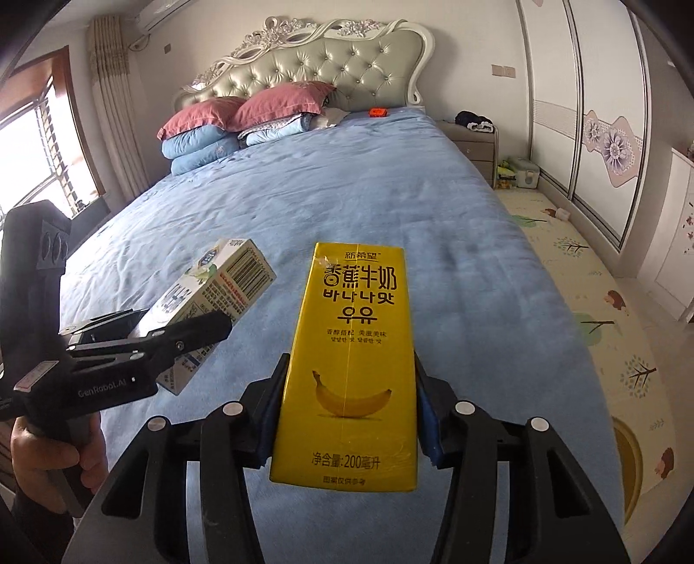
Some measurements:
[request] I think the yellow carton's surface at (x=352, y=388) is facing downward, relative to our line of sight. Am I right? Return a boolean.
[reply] false
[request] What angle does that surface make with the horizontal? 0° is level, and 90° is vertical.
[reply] 10°
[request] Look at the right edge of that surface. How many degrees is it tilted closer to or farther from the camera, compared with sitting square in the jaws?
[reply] closer by 1°
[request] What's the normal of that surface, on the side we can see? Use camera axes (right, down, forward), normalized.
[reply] (-0.01, -0.71, -0.70)
